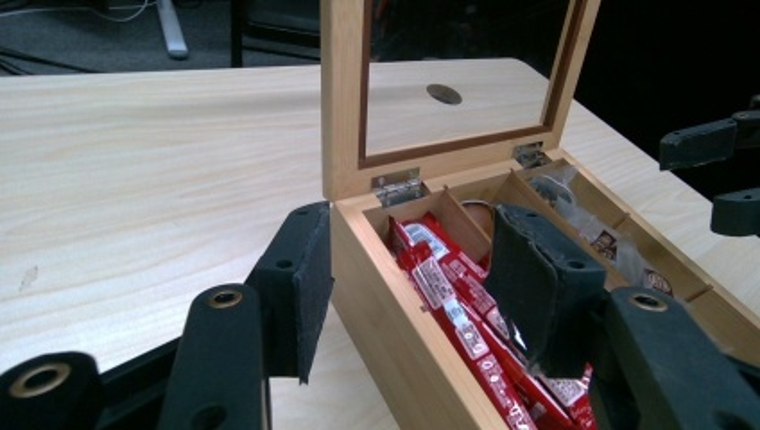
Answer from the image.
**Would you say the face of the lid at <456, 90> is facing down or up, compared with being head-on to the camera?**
down

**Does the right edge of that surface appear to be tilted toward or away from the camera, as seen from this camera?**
away from the camera

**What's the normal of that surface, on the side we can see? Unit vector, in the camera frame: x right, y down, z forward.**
[0.58, 0.36, -0.73]

